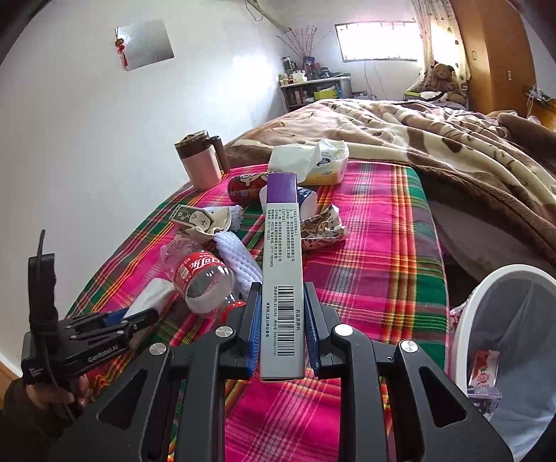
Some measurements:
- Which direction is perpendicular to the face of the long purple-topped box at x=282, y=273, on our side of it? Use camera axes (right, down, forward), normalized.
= x=-0.01, y=-0.57, z=-0.82
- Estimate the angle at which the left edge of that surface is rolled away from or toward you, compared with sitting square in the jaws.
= 1 degree away
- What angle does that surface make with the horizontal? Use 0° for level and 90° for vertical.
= 21 degrees
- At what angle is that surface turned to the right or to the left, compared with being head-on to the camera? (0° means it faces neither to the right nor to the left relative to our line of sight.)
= 0 degrees
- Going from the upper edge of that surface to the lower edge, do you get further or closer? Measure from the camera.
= closer
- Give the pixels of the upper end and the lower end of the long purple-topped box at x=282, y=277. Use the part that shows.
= x=283, y=172 and x=282, y=380
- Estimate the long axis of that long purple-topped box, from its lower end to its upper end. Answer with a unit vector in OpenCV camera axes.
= x=0.01, y=-0.82, z=0.57
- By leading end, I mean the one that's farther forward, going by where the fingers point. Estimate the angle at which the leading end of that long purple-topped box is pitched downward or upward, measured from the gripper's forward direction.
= 42 degrees up
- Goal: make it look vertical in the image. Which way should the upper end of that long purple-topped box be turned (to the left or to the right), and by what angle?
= 0 degrees
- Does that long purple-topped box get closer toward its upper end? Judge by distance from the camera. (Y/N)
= N
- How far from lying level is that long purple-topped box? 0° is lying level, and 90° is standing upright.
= 16 degrees
